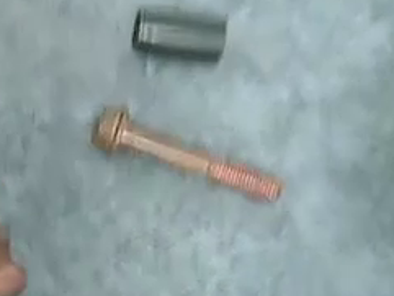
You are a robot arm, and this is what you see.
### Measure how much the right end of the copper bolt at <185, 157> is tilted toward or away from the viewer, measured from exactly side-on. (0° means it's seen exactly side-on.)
12 degrees away.

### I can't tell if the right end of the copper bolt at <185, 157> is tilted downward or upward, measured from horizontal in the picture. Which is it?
Down.

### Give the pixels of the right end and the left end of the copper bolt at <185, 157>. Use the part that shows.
<280, 193> and <95, 123>

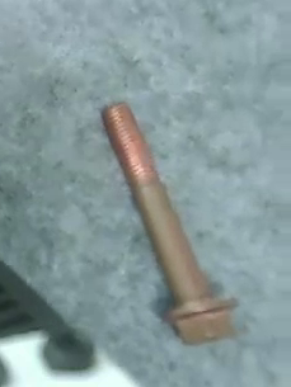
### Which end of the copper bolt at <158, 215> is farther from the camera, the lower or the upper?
Upper.

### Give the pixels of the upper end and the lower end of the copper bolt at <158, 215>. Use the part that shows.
<113, 105> and <208, 341>

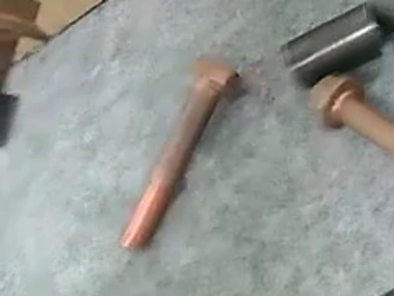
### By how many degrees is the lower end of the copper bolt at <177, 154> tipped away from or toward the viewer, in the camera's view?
4 degrees away.

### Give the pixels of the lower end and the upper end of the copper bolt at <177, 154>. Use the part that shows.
<132, 250> and <220, 62>

